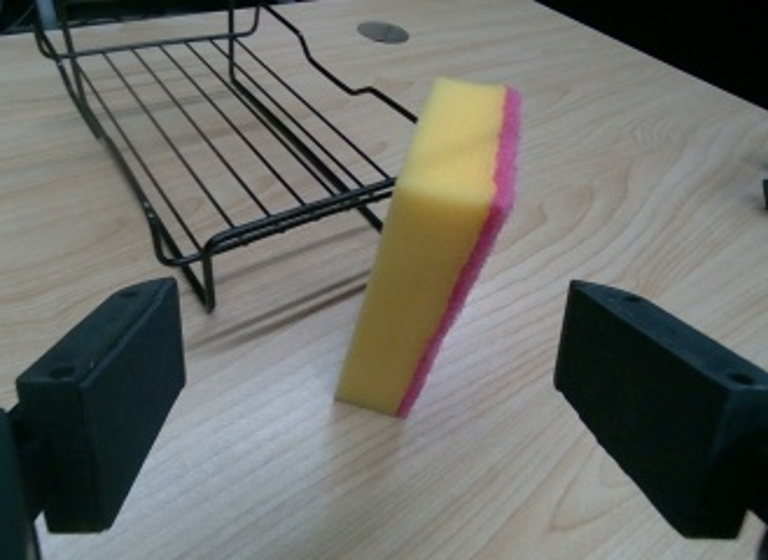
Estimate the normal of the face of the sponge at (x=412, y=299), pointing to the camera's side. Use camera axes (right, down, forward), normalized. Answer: [-0.23, 0.67, -0.70]
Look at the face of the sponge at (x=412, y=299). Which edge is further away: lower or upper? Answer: the lower edge
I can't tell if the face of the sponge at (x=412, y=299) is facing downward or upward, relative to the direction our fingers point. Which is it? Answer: downward
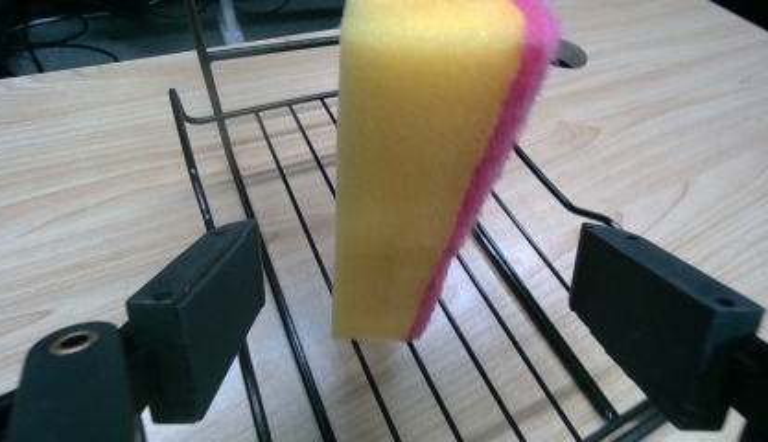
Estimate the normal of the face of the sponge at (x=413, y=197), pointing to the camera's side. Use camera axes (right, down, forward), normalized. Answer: [-0.12, 0.77, -0.62]
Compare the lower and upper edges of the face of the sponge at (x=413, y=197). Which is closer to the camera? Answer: the upper edge
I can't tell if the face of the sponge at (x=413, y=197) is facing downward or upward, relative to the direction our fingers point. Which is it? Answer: downward
